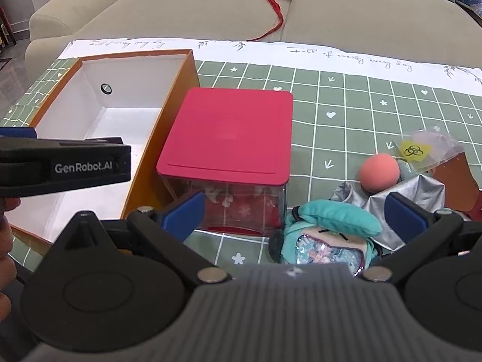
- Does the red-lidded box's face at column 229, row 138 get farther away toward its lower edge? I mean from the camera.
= no
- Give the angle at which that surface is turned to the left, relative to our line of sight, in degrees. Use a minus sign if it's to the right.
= 9
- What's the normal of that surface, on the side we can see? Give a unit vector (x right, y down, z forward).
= (-0.10, -0.54, -0.84)
